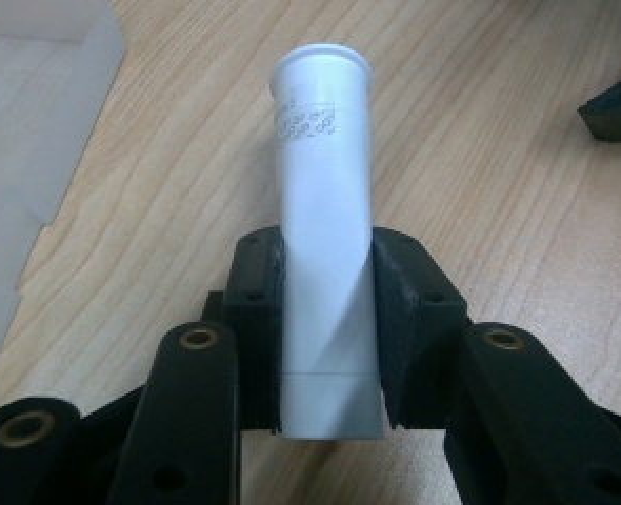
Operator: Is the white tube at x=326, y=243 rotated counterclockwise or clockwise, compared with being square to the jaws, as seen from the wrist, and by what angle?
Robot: 0°
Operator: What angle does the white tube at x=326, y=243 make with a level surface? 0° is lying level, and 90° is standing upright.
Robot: 11°
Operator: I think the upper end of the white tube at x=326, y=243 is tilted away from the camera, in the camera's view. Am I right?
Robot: Yes
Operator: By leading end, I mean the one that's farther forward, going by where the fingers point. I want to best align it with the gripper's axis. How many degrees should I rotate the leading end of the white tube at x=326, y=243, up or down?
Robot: Turn it down by 60°
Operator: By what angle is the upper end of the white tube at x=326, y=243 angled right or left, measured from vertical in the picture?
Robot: Left by 1°
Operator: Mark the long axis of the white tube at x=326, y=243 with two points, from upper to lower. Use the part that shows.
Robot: x=320, y=44 and x=330, y=439
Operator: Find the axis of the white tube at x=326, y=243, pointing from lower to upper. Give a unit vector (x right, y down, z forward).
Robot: [-0.02, -0.98, 0.22]
